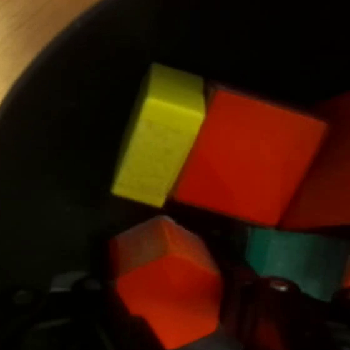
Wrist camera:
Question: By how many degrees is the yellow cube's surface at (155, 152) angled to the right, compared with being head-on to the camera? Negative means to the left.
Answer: 6

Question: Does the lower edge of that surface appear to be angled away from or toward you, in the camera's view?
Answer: Away

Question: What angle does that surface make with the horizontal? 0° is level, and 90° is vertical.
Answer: 11°

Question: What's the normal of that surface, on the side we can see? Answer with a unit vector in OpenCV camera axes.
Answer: (0.12, 0.48, -0.87)

